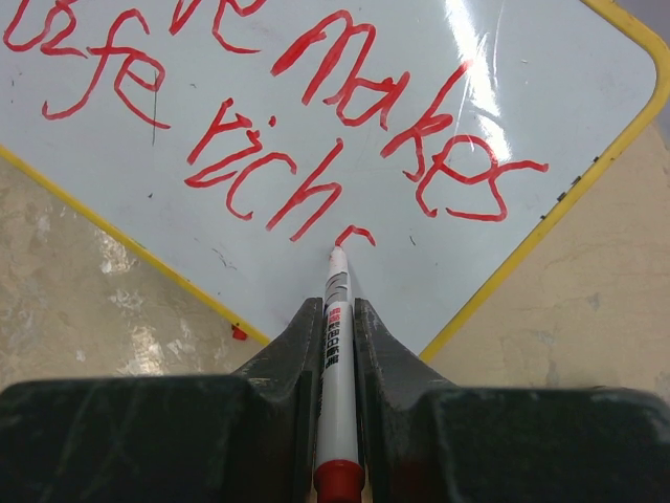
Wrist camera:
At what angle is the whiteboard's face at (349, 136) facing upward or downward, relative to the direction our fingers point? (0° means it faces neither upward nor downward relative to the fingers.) Up by 35°
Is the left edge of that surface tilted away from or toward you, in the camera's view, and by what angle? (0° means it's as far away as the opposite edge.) Away by 7°
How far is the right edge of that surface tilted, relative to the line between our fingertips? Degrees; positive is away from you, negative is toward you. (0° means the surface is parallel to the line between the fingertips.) -8
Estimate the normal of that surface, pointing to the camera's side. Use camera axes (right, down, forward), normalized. [-0.16, 0.24, -0.96]
